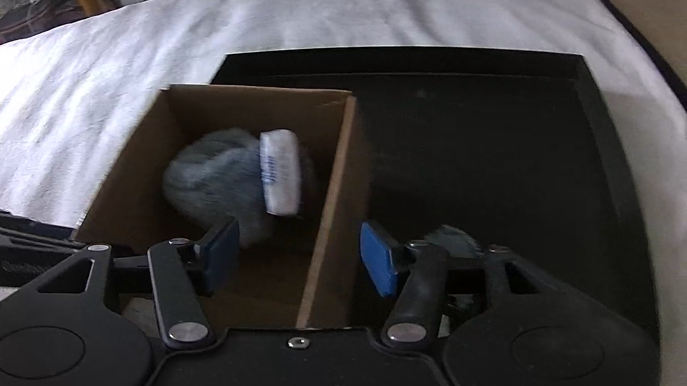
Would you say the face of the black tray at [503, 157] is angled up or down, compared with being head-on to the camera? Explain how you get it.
Normal (right, down, forward): [-0.10, -0.52, -0.85]
Result: up
